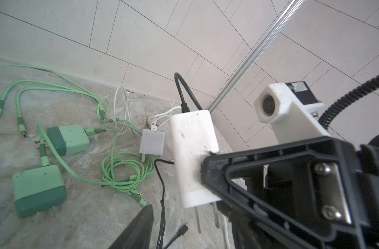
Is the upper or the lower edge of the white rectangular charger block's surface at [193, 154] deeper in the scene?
the upper edge
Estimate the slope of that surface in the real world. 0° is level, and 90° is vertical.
46 deg
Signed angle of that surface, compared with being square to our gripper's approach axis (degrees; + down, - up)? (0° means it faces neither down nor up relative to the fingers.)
-45
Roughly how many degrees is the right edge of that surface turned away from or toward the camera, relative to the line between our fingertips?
2 deg away from the camera
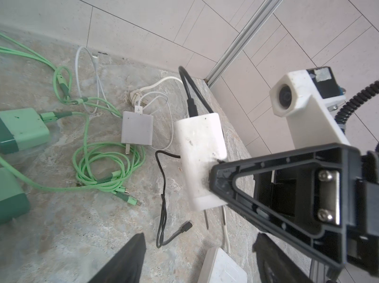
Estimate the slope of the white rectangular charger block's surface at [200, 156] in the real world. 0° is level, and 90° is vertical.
48 deg
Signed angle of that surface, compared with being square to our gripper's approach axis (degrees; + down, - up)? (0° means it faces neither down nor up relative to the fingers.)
-31
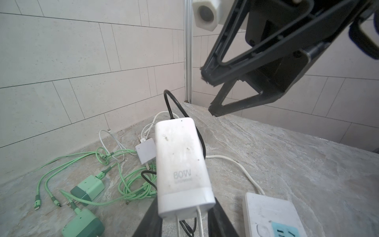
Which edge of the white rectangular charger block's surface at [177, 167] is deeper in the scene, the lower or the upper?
the upper edge
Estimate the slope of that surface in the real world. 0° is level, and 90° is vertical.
26 deg
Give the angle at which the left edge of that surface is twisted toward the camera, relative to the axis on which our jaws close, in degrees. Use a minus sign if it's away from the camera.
-5
